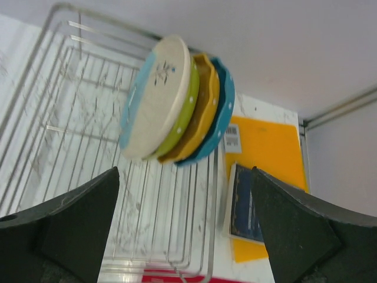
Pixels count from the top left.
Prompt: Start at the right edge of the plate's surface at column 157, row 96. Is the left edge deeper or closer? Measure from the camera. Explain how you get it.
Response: Normal (right, down, forward): x=-0.77, y=-0.30, z=-0.57
Result: Deeper.

